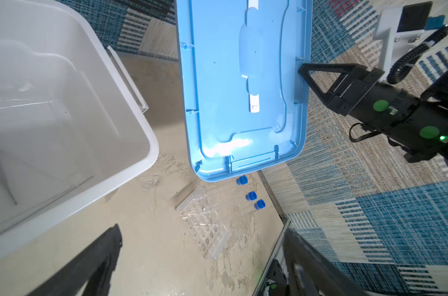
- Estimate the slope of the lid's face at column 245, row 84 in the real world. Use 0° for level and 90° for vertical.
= 32°
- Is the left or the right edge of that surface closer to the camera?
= the left edge
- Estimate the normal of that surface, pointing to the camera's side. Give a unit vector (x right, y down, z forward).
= [0.59, 0.11, -0.80]
